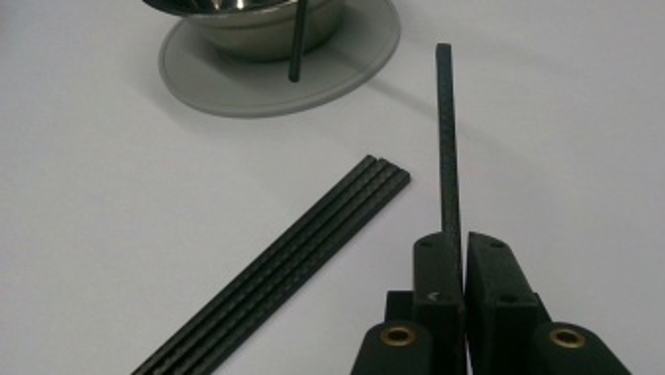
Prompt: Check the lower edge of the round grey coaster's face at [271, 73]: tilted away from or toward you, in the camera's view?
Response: Toward

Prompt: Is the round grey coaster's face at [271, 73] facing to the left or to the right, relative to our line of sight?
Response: Left

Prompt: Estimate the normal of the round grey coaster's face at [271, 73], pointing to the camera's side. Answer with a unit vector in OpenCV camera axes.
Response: [-0.20, -0.63, -0.75]

